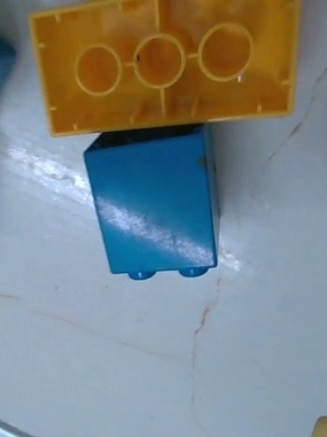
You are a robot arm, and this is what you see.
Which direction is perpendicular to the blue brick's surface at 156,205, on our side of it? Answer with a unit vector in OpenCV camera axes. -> x=-0.12, y=0.40, z=-0.91
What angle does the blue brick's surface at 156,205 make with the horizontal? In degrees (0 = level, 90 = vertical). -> 2 degrees.
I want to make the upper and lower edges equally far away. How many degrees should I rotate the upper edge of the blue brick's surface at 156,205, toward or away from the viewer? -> Turn it 22 degrees away from the viewer.
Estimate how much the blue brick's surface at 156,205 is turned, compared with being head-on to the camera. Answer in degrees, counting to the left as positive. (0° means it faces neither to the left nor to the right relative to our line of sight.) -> 8
